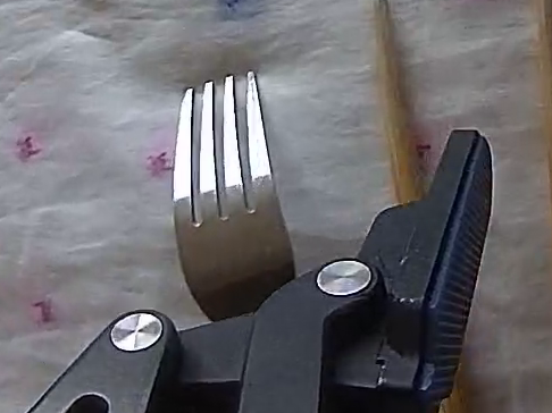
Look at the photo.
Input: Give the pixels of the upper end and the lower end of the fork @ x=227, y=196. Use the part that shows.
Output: x=219, y=71 and x=243, y=319
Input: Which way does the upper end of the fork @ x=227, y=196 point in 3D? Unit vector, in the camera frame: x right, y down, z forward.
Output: (-0.10, -0.86, 0.49)
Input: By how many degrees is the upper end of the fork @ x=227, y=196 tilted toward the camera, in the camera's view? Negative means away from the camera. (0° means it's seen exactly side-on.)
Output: -32
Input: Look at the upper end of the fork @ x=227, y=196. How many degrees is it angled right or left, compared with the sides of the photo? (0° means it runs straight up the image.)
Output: Left by 5°
